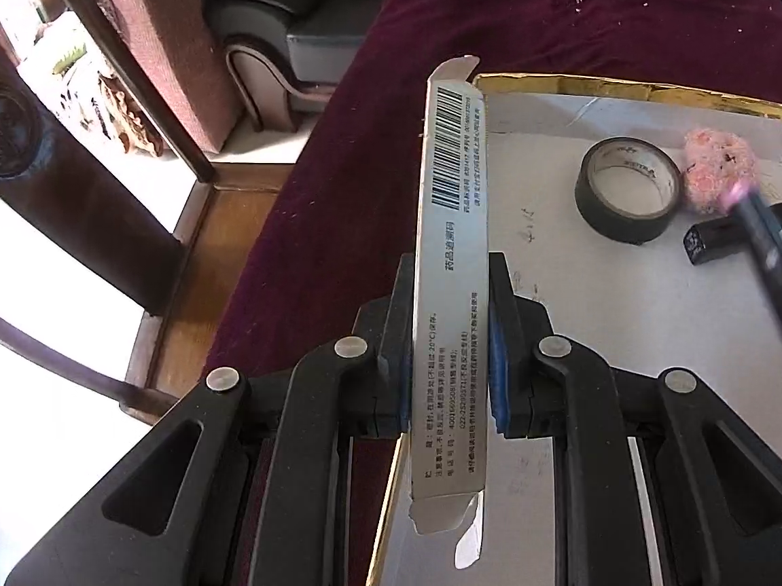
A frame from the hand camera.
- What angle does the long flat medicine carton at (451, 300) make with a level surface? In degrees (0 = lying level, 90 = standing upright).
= 5°
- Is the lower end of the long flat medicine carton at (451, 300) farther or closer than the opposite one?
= Closer
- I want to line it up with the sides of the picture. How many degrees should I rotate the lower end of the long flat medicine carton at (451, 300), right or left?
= Turn it 1° right
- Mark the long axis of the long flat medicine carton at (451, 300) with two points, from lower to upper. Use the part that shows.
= (447, 535) and (453, 59)
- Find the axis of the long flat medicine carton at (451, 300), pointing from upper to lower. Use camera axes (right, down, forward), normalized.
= x=-0.07, y=0.96, z=-0.27
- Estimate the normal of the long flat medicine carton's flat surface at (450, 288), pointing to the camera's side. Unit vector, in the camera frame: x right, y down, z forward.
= x=0.26, y=-0.26, z=-0.93
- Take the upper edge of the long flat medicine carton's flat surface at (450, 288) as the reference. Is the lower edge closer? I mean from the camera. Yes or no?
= Yes
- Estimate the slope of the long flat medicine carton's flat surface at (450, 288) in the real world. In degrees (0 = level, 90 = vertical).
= 24°
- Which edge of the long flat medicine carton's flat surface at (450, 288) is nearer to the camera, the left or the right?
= The left edge
